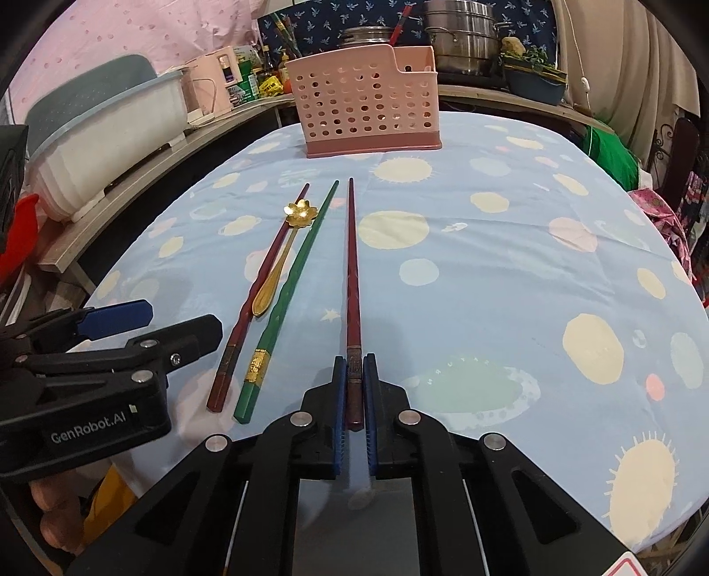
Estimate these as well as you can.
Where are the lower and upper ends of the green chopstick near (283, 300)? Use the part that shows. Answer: (239, 423) and (337, 180)
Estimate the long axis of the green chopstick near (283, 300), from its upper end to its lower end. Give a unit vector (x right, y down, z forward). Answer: (-0.15, 0.72, -0.68)
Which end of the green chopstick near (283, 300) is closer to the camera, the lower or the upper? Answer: The lower end.
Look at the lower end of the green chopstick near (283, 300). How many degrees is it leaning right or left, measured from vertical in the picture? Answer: Left by 22 degrees.
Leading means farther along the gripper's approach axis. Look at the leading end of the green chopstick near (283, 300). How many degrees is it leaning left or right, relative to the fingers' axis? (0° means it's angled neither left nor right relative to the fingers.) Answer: Right by 10 degrees.
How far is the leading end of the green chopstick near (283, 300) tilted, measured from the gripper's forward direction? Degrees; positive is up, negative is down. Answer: 34
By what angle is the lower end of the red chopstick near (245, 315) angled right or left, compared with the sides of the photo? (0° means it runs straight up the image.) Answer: Left by 21 degrees.
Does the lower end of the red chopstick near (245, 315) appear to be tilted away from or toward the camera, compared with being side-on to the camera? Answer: Toward the camera.
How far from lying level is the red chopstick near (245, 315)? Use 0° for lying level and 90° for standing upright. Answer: 2 degrees.
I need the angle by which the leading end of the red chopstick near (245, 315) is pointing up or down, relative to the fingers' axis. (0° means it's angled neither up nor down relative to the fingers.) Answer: Up by 33 degrees.
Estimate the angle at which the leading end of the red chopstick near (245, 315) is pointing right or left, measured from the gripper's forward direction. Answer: Right by 5 degrees.
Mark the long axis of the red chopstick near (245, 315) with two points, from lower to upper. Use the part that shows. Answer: (212, 412) and (287, 221)
